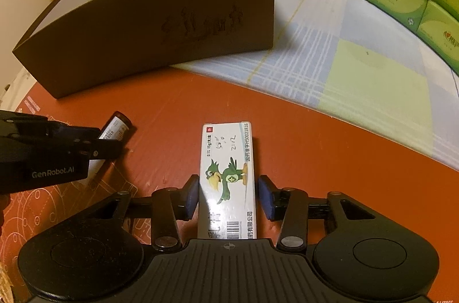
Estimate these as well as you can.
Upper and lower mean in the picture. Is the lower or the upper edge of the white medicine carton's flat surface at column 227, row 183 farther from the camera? upper
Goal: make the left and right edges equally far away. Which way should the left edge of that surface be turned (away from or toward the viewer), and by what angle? turn it 4° toward the viewer
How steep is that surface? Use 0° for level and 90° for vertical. 3°
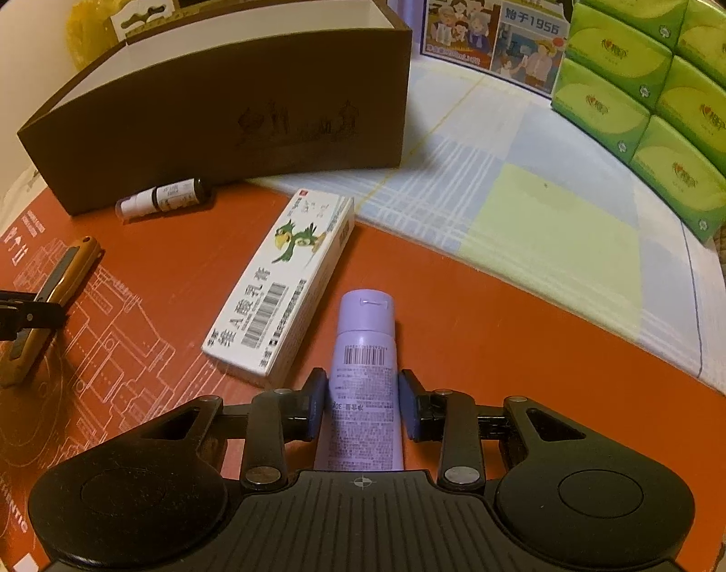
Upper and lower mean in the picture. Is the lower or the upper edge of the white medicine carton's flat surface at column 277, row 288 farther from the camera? upper
